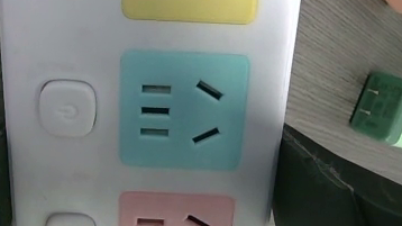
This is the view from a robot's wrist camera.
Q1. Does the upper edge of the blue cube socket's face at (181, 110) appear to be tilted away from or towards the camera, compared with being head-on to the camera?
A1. Towards the camera

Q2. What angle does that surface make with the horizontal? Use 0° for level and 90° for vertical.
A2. 34 degrees

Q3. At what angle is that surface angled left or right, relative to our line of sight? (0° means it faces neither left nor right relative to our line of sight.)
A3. 3 degrees right

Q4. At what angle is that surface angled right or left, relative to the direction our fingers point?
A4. 1 degree left

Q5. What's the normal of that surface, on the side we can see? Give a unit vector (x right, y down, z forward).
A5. [0.10, 0.37, -0.92]

